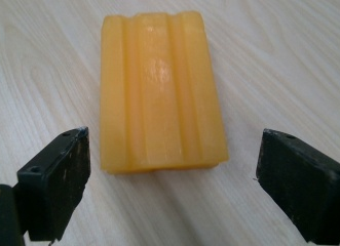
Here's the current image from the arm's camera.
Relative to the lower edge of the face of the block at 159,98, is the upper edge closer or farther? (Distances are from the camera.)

farther

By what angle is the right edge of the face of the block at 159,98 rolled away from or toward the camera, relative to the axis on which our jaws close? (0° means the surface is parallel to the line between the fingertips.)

0 degrees

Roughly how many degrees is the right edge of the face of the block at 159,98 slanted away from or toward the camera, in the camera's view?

2 degrees away from the camera

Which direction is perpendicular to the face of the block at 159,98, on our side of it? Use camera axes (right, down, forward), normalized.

x=0.08, y=-0.28, z=-0.96

